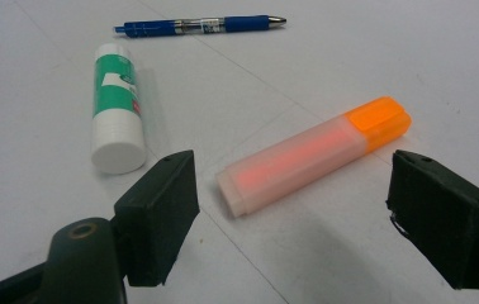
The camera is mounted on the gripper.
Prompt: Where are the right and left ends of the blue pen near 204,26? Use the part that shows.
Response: 285,22 and 114,30

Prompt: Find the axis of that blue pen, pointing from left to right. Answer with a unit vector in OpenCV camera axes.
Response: [1.00, -0.08, -0.04]

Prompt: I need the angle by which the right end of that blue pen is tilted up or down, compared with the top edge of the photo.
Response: 3 degrees up

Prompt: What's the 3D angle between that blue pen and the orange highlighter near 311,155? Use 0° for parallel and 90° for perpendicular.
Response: 24 degrees

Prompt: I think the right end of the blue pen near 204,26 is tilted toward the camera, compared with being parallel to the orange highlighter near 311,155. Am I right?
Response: Yes

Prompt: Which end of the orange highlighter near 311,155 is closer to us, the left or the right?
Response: Left

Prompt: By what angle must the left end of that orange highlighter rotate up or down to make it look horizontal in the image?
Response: Turn it 27 degrees up

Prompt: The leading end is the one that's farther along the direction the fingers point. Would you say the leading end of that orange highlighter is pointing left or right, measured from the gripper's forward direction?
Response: Right

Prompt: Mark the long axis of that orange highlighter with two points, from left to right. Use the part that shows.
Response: 225,198 and 405,108

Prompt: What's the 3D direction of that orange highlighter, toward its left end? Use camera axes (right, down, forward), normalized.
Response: [-0.89, 0.41, -0.17]

